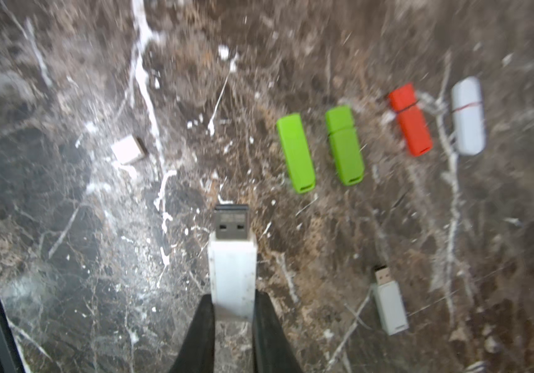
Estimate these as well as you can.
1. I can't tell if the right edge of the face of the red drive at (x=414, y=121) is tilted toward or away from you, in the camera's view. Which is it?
Away from me
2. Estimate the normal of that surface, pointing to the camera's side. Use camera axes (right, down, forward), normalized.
[0.18, 0.06, -0.98]
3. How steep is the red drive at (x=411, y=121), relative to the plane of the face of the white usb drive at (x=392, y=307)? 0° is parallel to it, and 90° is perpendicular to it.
1°
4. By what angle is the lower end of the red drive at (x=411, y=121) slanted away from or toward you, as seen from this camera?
Away from me by 7°
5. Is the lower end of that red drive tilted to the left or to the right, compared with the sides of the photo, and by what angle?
To the right by 20°
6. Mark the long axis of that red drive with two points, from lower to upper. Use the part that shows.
(x=423, y=154) and (x=399, y=87)
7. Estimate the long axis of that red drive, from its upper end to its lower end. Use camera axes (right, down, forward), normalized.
[0.40, 0.91, 0.13]
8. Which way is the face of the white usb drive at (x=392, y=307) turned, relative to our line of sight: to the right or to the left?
To the right
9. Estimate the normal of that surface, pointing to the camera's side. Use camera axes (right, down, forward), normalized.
[0.20, 0.03, -0.98]
